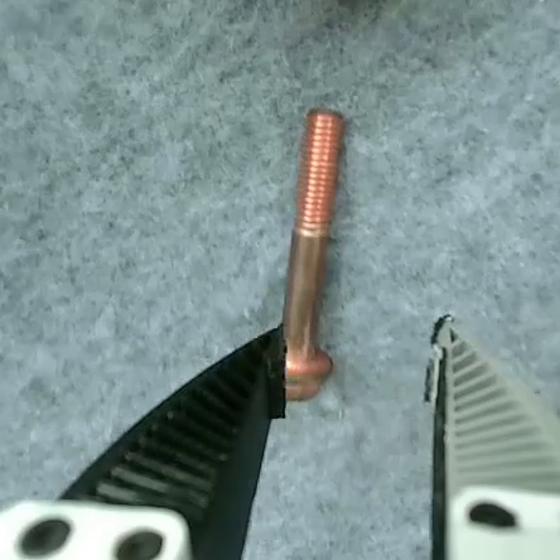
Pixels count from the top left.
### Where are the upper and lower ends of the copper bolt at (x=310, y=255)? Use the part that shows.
(x=324, y=110) and (x=296, y=401)

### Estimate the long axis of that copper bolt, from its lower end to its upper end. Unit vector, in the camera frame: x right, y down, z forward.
[0.08, -0.95, -0.31]

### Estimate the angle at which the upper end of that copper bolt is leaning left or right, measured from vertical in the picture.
6 degrees right.

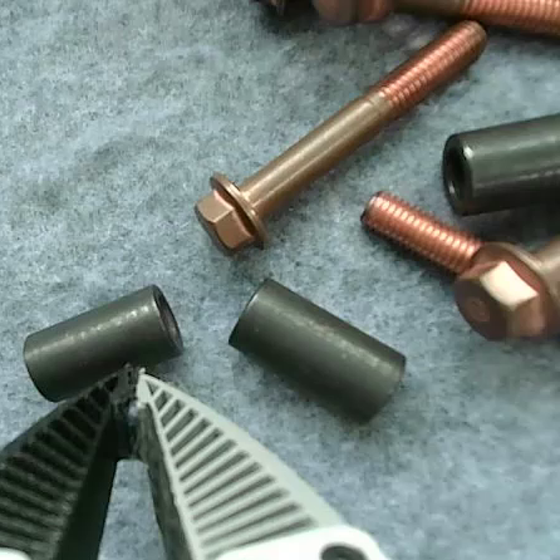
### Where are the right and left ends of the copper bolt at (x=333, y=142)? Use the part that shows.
(x=483, y=29) and (x=209, y=234)

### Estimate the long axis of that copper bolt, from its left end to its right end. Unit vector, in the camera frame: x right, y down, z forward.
[0.78, -0.60, 0.21]

